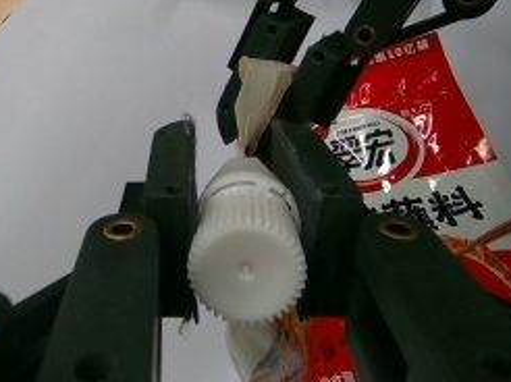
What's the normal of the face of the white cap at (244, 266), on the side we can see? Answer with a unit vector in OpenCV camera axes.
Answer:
(0.07, 0.32, -0.95)
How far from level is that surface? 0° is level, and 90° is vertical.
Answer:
45 degrees
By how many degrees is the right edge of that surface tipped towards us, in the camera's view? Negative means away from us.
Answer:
-2
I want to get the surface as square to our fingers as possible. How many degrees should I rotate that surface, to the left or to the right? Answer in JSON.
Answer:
{"turn": "right", "degrees": 5}
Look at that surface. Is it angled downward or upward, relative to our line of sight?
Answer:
Down
